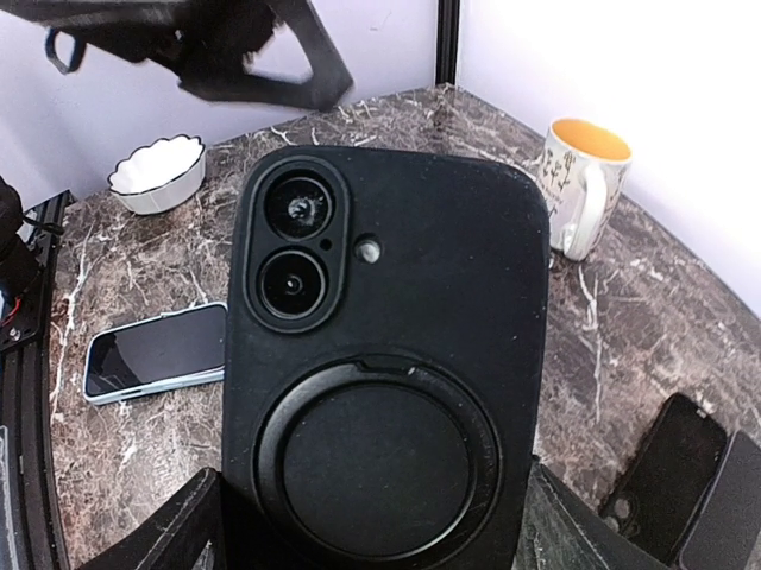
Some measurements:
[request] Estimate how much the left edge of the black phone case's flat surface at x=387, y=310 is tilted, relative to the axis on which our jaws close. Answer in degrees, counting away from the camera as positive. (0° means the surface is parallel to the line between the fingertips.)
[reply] 1
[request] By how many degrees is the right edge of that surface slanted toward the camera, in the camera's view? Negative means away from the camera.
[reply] -1
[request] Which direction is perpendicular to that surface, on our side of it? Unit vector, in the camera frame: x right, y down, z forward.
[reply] (0.01, -0.13, -0.99)
